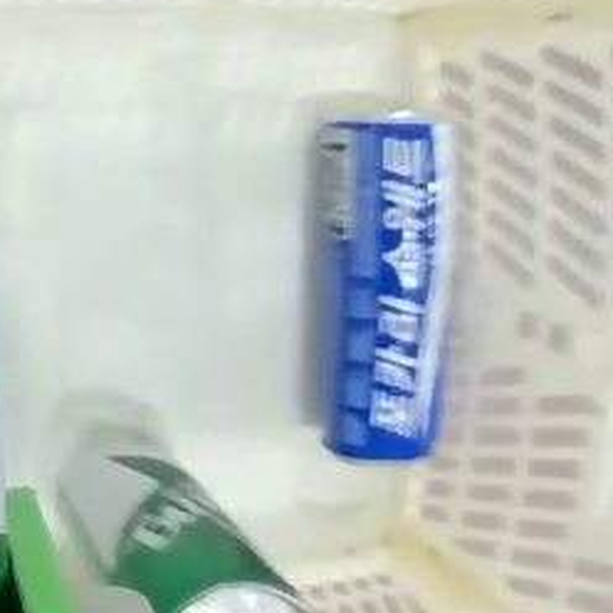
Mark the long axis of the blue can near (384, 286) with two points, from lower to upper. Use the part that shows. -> (379, 460) and (375, 112)
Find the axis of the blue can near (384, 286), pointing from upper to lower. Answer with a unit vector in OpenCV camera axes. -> [0.02, 0.99, 0.15]
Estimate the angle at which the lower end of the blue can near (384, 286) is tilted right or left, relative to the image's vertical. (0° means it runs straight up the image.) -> 1° right
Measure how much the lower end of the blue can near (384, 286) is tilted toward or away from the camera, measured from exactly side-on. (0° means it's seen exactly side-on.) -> 8° away
